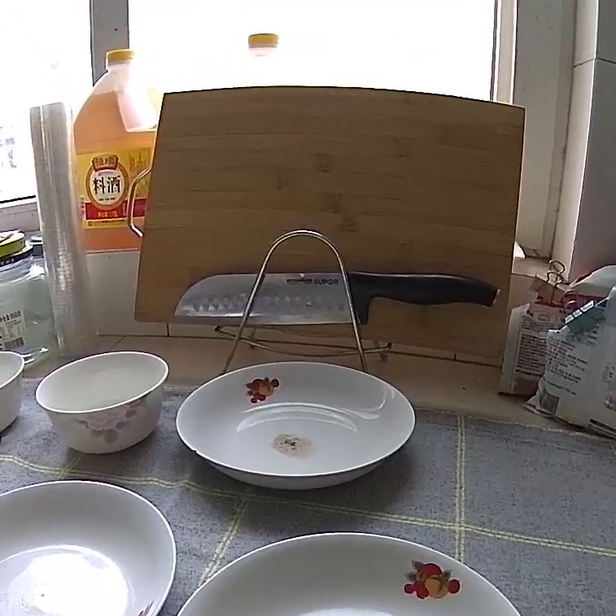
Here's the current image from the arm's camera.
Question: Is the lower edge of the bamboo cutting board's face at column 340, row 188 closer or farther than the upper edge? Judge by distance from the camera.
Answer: Closer.

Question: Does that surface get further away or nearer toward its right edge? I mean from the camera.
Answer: Nearer.

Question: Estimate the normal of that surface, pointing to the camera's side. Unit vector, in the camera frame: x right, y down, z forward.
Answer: (-0.21, -0.07, -0.98)

